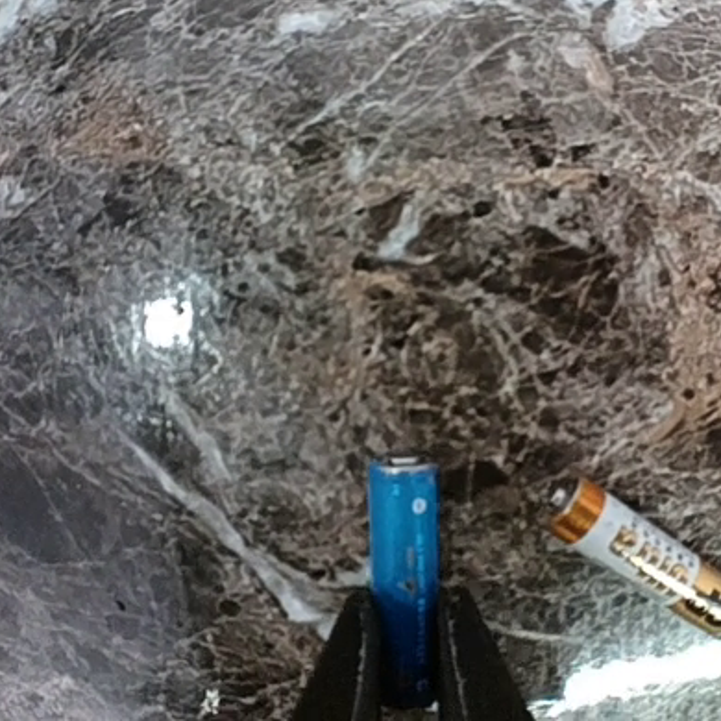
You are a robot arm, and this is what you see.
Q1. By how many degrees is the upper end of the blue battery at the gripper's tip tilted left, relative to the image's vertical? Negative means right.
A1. 3

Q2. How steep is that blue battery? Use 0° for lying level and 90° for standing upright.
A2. 2°

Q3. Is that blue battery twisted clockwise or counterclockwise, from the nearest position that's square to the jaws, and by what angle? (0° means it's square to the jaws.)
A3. counterclockwise by 2°

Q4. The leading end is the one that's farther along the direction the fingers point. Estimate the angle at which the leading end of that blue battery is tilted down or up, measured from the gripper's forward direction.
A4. up by 60°

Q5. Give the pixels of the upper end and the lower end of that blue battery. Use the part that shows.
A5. (x=399, y=457) and (x=412, y=707)

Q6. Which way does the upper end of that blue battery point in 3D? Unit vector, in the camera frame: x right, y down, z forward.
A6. (-0.05, -1.00, -0.03)

